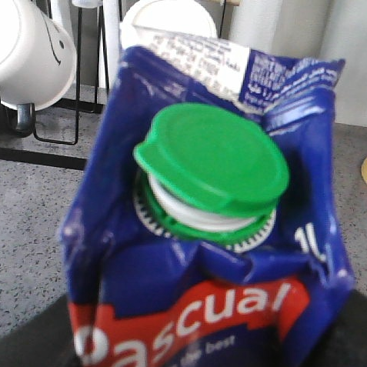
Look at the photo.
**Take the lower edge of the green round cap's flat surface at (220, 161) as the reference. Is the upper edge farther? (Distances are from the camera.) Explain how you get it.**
Normal (right, down, forward): x=0.24, y=-0.64, z=-0.73
Result: Yes

